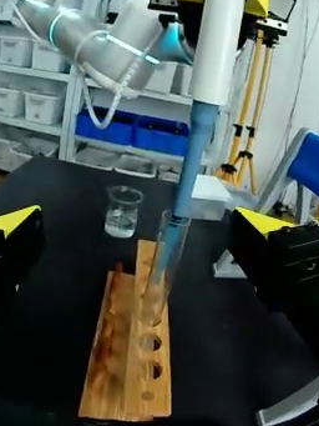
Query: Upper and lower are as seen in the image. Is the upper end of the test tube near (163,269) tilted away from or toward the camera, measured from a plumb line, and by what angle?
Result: 0°
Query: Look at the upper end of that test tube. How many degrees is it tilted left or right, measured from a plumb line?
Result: left by 2°
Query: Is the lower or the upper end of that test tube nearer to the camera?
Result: the upper end
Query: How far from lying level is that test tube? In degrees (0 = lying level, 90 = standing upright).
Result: 88°
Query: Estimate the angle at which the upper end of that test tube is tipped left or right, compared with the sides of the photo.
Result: right by 15°
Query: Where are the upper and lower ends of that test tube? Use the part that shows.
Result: (178,213) and (147,324)
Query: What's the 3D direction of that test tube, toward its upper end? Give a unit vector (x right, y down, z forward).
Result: (0.17, -0.87, -0.47)
